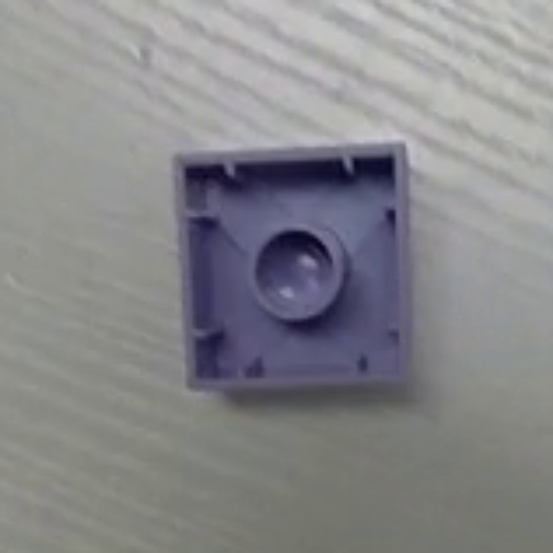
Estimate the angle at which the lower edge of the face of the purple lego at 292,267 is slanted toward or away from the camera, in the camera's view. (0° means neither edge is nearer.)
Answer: 2 degrees away
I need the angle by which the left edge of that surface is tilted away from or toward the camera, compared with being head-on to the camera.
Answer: 7 degrees away
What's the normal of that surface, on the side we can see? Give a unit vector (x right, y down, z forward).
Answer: (-0.14, 0.04, -0.99)
